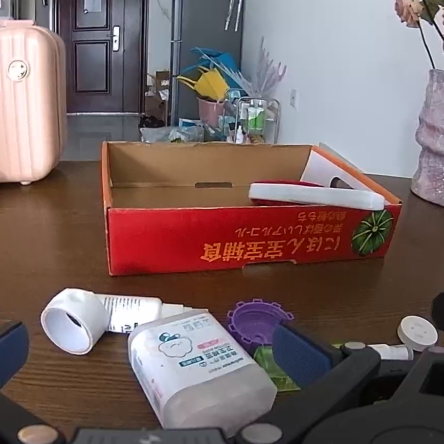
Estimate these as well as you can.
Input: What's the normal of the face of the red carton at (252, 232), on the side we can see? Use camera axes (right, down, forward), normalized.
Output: (0.27, 0.51, -0.81)
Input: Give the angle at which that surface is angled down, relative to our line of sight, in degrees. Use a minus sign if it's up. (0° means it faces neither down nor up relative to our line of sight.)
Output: 35
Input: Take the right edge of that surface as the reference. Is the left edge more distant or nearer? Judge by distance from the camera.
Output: Nearer.
